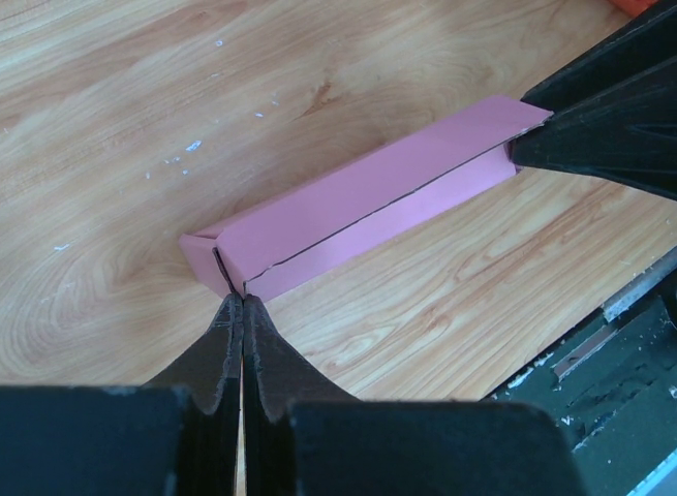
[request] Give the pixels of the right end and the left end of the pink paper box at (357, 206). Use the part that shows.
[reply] (549, 111) and (199, 284)
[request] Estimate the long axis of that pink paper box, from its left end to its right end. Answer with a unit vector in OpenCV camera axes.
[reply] (0.82, -0.43, 0.37)
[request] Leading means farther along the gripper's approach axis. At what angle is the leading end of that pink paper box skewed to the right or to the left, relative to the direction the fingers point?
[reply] To the right by 62 degrees.
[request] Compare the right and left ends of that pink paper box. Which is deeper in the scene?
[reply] The right end.
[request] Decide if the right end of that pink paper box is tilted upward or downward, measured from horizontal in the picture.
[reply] Upward.
